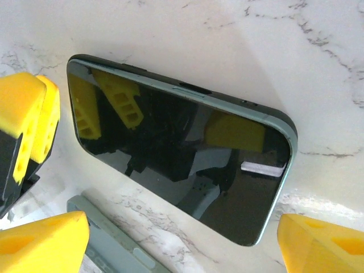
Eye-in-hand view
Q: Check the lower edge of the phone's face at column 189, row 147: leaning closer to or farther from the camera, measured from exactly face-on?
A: farther
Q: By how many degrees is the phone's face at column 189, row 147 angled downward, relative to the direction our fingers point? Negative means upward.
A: 1
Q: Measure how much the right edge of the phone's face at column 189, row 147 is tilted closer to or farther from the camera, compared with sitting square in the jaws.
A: closer by 32°
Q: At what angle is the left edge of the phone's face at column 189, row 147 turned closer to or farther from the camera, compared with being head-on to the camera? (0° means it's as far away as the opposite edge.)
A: farther by 34°
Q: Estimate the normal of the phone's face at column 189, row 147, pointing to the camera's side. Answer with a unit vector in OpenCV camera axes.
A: [-0.54, 0.35, -0.77]
